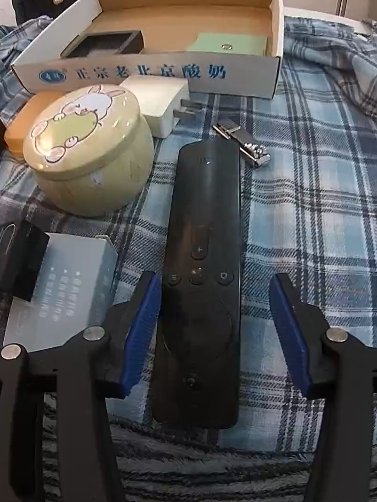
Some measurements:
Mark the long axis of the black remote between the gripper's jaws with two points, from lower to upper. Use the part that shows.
<191, 428> and <213, 138>
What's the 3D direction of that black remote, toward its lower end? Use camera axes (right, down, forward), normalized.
x=-0.09, y=0.92, z=-0.37
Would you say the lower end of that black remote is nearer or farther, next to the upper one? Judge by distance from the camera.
Nearer
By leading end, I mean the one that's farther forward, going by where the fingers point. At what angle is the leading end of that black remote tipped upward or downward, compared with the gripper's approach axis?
Up by 44°
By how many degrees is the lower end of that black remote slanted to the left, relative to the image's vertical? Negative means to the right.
4
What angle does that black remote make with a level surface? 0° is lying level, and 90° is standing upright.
1°
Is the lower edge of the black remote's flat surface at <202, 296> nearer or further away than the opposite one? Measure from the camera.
Nearer
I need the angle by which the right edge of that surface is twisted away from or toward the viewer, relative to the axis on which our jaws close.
Toward by 6°
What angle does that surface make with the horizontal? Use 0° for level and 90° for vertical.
4°
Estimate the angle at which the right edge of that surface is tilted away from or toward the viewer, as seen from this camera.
Toward by 8°
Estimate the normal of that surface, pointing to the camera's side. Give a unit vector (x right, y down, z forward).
x=-0.17, y=-0.38, z=-0.91
